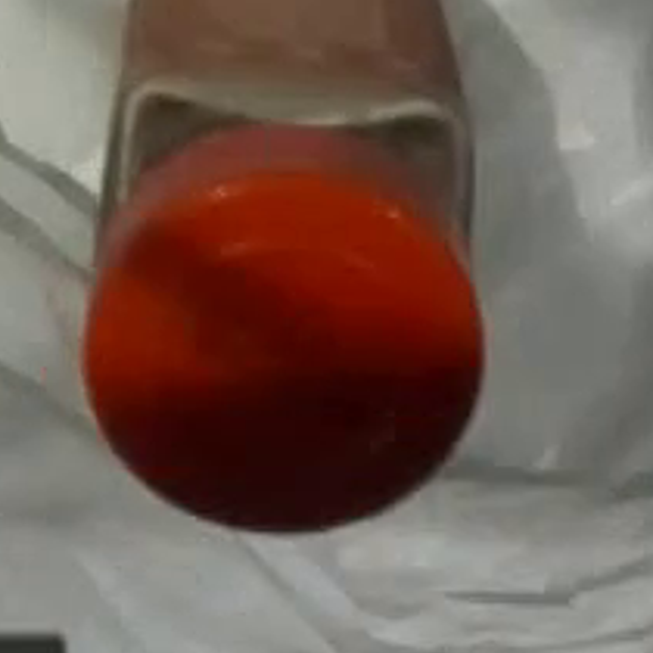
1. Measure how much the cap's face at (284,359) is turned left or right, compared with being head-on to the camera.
left by 1°
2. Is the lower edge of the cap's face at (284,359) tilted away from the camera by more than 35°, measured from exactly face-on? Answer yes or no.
no
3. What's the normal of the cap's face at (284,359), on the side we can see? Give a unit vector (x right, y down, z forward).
(0.01, 0.35, -0.94)
